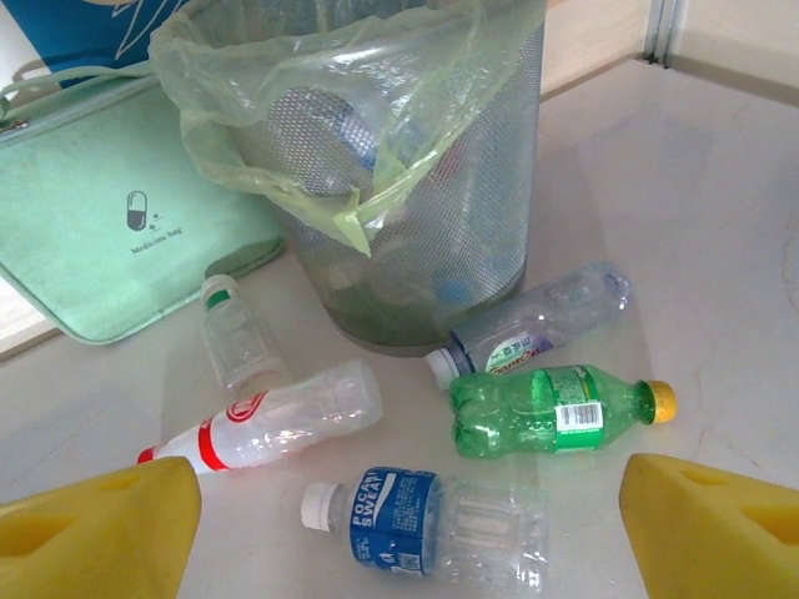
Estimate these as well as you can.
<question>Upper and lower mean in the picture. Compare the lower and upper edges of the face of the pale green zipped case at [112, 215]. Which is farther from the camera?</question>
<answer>the lower edge</answer>
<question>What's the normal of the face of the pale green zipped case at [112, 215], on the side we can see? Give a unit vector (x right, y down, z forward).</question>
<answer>x=0.52, y=0.53, z=-0.67</answer>
